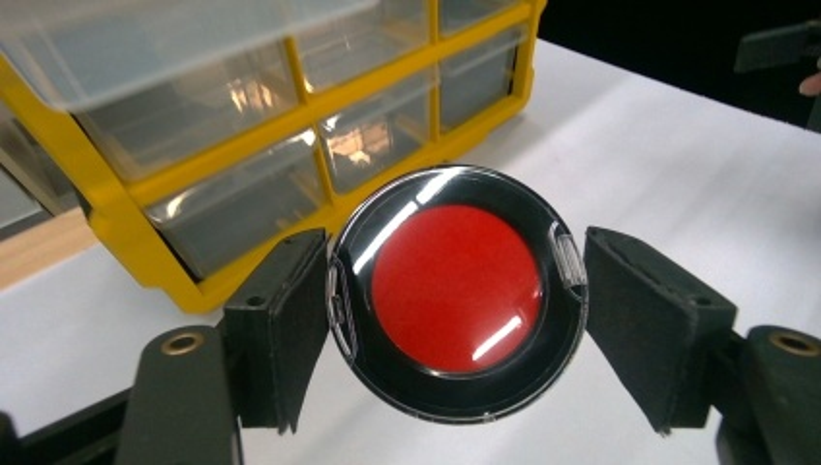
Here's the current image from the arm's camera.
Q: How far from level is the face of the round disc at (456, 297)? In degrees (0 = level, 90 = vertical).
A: 26°.
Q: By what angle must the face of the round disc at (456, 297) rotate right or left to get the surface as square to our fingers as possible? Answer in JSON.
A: {"turn": "none", "degrees": 0}
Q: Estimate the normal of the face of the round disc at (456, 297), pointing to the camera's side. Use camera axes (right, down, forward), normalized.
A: x=0.00, y=-0.27, z=-0.96
